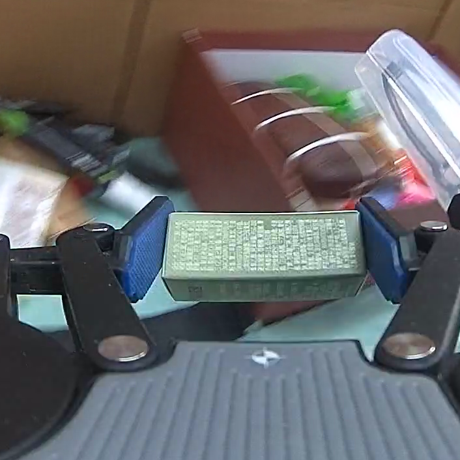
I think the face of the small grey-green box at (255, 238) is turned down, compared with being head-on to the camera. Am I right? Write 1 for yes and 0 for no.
0

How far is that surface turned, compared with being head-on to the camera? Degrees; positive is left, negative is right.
4

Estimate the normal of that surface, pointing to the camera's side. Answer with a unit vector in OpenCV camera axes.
(-0.10, -0.60, -0.79)

